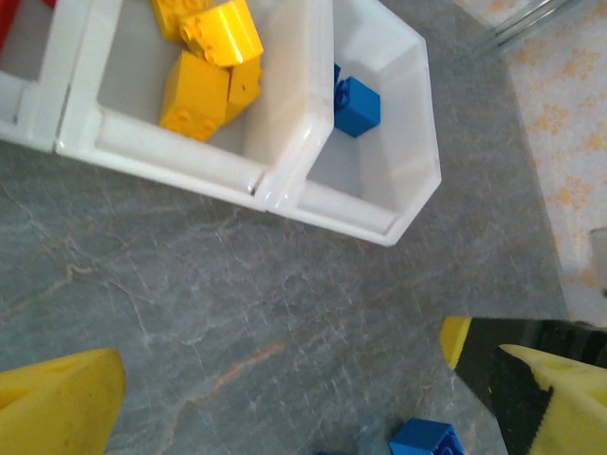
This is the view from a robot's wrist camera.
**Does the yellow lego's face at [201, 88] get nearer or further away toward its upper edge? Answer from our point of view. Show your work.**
Normal (right, down, forward): [0.58, -0.23, -0.78]
Result: further away

